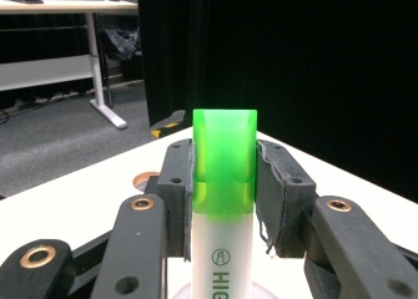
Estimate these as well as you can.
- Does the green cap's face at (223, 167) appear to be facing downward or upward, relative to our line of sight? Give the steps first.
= Normal (right, down, forward): (-0.01, 0.10, -0.99)
Result: down
